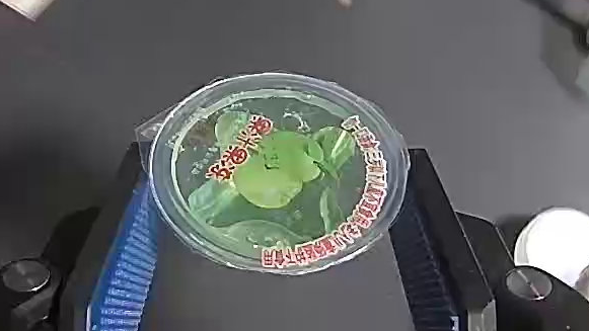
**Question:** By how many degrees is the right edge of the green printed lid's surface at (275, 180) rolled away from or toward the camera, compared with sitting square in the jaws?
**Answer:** 5° toward the camera

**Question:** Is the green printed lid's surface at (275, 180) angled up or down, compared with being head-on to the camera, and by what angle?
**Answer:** 24° up

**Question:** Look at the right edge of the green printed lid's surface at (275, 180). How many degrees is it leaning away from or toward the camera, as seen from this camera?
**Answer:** 4° toward the camera

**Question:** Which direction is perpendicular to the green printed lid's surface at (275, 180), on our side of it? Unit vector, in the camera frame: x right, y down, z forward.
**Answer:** [-0.04, -0.43, -0.90]

